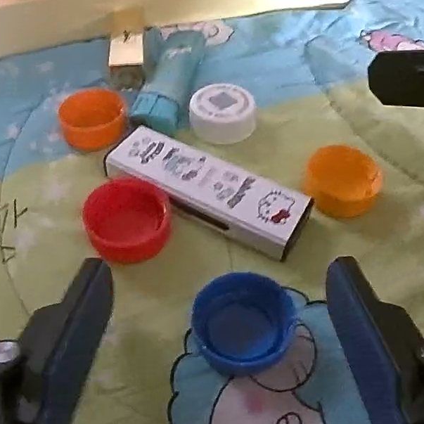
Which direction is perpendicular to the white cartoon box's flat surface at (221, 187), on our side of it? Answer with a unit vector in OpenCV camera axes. [0.04, -0.63, -0.78]
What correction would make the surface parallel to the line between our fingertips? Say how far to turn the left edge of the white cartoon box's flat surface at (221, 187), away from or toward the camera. Turn it away from the camera by 3 degrees.
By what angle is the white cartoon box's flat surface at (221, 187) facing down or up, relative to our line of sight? Up by 42 degrees.
